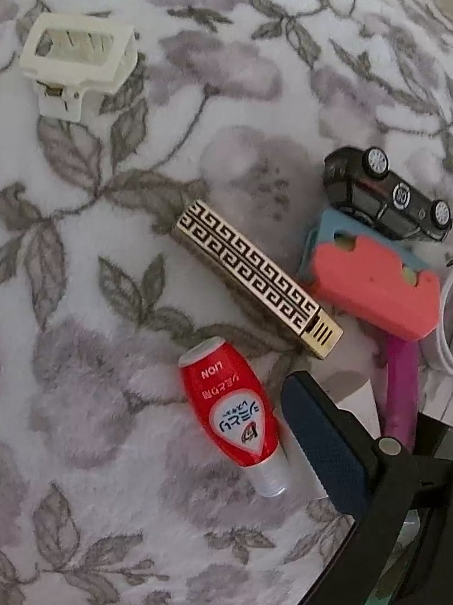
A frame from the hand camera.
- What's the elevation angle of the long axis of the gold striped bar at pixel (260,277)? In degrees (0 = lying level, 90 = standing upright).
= 0 deg
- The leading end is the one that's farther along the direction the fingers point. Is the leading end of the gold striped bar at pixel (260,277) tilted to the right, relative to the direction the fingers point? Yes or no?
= no
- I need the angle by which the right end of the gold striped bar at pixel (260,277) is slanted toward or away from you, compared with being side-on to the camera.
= away by 11 deg
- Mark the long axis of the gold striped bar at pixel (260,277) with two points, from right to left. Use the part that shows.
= (333,347) and (184,210)
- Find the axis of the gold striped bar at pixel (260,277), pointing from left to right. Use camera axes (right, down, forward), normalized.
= [0.74, 0.65, 0.15]
